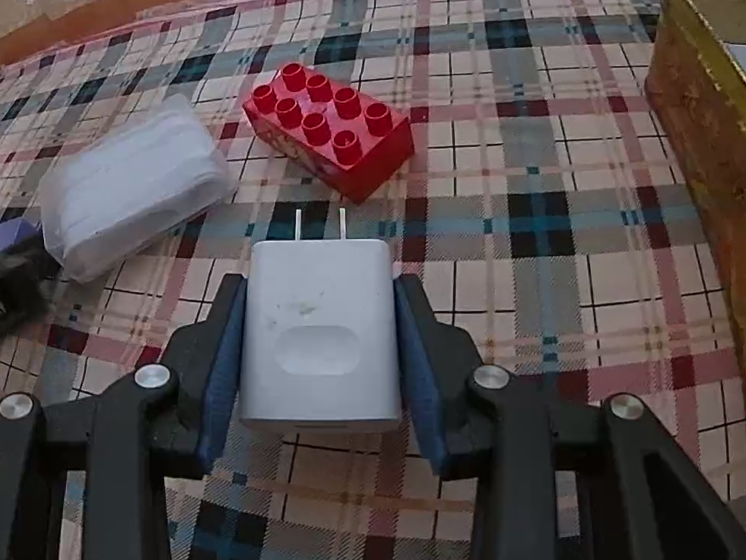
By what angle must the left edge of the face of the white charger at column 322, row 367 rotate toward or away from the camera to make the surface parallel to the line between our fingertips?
Turn it toward the camera by 3 deg.
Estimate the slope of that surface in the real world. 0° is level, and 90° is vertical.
16 deg.
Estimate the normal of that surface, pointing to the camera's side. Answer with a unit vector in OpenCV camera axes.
(0.06, -0.29, -0.96)
